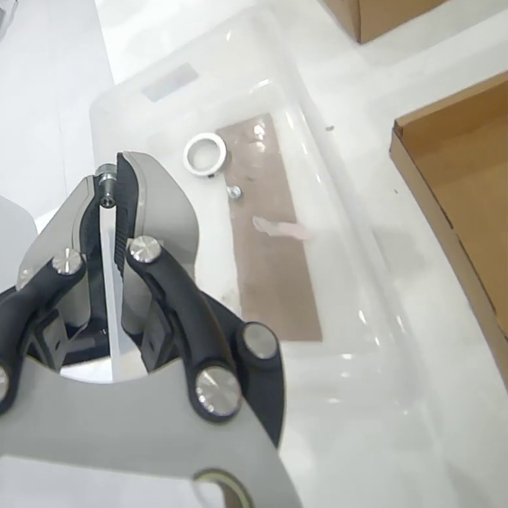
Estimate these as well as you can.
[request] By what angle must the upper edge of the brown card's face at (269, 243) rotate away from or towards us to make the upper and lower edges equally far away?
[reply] Turn it towards us by 7 deg.
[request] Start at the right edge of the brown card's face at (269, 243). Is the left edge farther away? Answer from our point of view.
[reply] Yep.
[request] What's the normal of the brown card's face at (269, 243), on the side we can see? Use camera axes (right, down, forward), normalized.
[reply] (-0.20, -0.09, -0.98)
